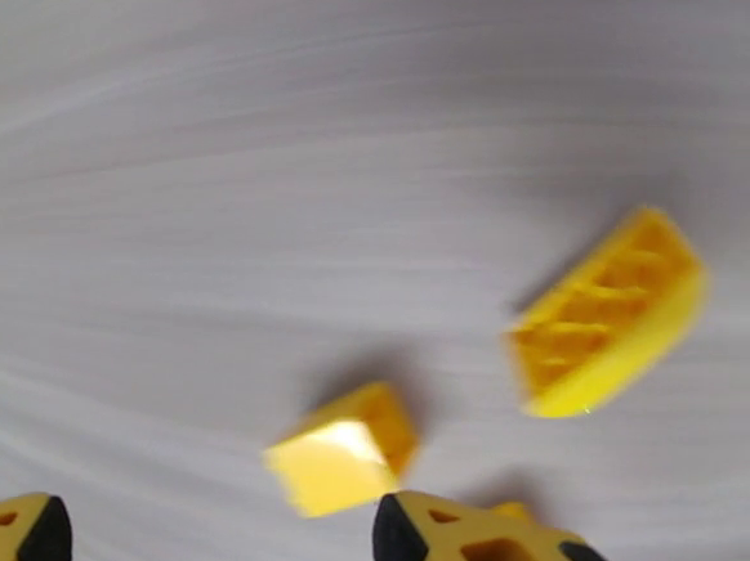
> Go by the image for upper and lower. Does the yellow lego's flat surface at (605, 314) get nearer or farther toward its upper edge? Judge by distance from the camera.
Farther.
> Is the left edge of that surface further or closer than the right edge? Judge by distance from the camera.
Further.
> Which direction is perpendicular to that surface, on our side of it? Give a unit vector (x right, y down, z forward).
[-0.72, -0.56, -0.41]
